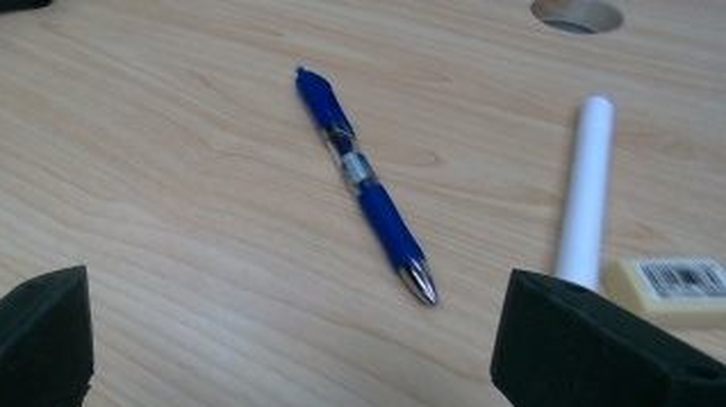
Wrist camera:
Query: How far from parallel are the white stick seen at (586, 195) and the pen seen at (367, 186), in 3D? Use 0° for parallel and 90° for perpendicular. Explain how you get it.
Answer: Ends: lower (575, 288); upper (598, 95)
Axis, upper to lower (right, down, forward): [-0.30, 0.65, -0.70]
Other ends: upper (302, 66); lower (431, 305)
Other axis, lower to upper: [-0.36, -0.70, 0.62]
Result: 39 degrees
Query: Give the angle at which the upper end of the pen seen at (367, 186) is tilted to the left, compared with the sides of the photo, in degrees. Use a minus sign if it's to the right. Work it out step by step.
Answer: Ends: upper (302, 66); lower (431, 305)
Result: 28
